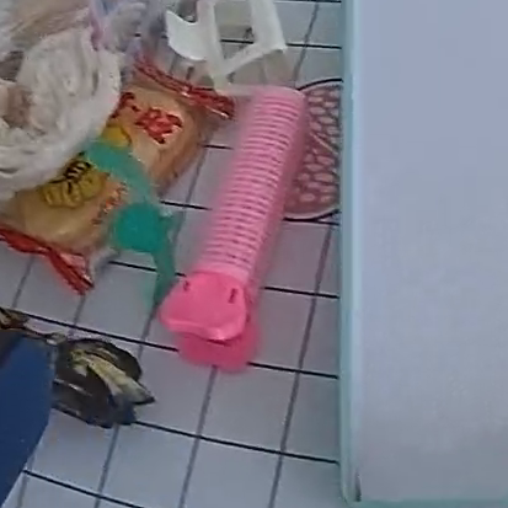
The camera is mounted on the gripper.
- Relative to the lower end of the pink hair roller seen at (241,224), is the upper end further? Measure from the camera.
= yes
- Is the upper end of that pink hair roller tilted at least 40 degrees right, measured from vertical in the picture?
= no
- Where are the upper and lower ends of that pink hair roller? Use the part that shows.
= (287,86) and (197,362)
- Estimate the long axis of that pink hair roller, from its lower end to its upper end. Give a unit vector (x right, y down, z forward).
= [0.26, -0.86, 0.44]
